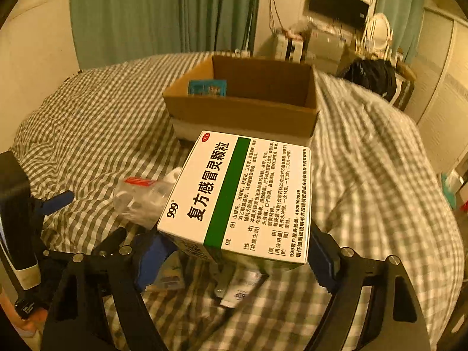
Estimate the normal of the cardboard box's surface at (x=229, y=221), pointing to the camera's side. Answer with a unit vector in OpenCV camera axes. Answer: (-0.06, -0.60, -0.80)
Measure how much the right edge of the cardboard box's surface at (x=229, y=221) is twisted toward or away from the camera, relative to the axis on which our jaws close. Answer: toward the camera by 3°
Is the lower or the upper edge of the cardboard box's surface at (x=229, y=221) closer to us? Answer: the lower edge
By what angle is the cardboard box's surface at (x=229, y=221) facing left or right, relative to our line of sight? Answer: left by 5°
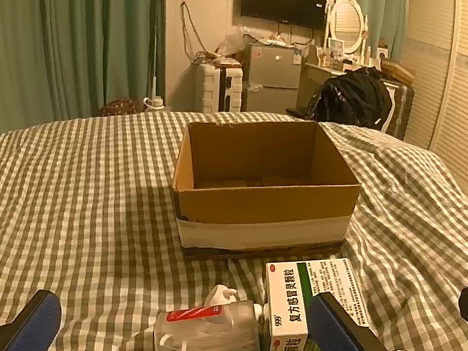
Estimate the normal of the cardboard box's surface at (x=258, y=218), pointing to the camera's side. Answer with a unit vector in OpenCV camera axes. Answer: (0.09, 0.53, -0.85)
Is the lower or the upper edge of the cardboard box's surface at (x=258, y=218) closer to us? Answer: the upper edge
